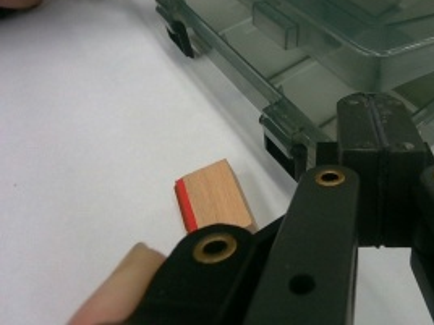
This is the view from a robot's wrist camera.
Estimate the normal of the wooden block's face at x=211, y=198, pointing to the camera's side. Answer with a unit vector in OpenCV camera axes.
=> (-0.29, -0.56, -0.78)
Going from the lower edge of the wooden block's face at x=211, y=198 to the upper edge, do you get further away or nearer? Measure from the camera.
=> Further away
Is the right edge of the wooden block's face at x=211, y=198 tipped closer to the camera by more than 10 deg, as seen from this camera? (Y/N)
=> Y
